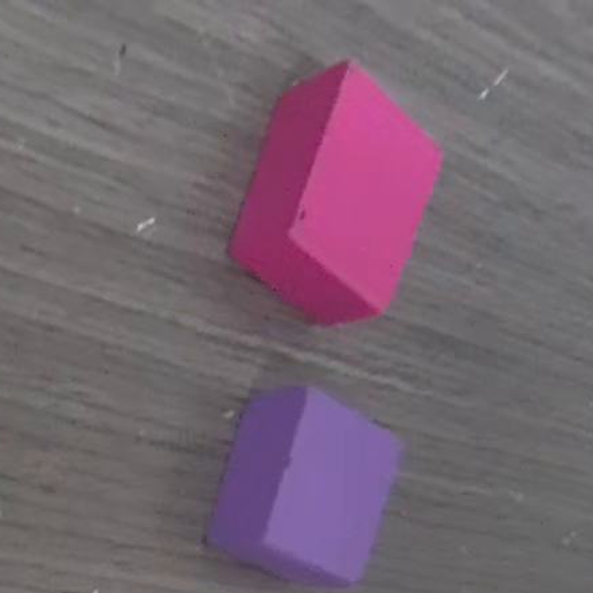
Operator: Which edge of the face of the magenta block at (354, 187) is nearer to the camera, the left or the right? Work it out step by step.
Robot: Normal (right, down, forward): [0.75, -0.12, -0.65]
Result: Left
